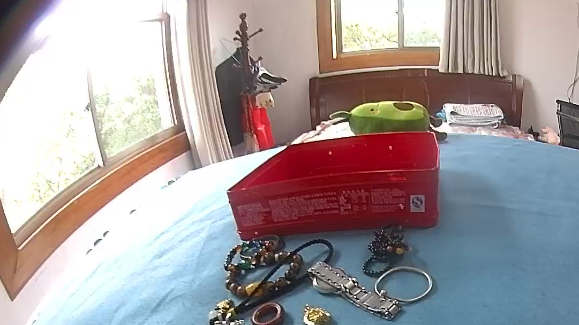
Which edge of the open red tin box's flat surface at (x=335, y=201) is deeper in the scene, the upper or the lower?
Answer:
the lower edge
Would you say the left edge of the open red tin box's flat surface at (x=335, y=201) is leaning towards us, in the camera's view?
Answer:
no
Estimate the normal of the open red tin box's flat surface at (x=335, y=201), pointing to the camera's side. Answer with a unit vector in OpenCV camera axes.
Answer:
x=-0.35, y=0.25, z=-0.90
